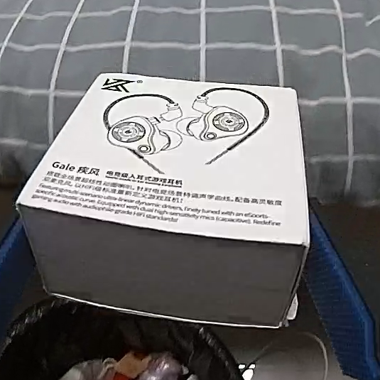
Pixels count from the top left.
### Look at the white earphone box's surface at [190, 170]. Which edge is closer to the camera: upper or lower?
The lower edge.

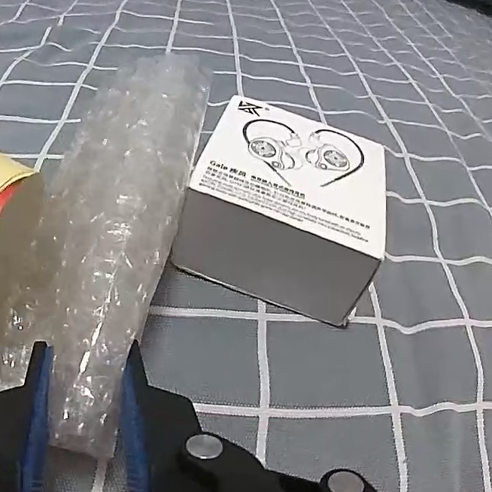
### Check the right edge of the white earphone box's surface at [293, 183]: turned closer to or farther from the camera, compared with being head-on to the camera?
Farther from the camera.

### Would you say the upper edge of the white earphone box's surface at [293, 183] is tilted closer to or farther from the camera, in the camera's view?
Farther from the camera.

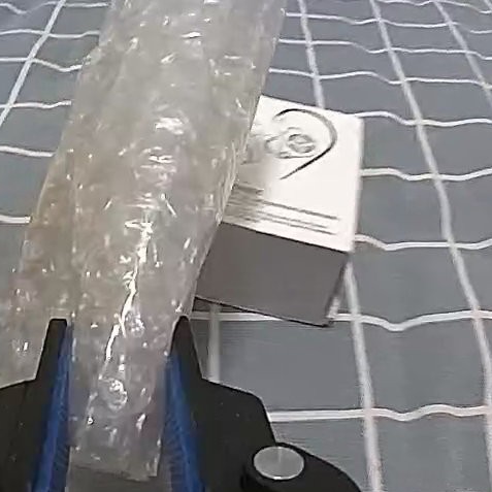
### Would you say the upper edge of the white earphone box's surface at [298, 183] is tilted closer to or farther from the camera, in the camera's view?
Farther from the camera.

